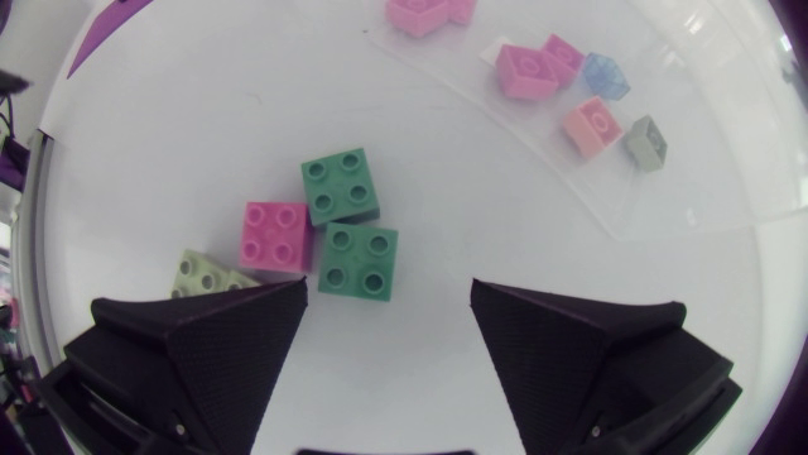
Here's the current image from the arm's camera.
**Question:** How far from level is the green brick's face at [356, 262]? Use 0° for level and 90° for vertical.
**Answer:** 1°

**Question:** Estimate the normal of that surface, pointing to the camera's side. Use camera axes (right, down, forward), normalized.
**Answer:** (0.07, -0.19, -0.98)

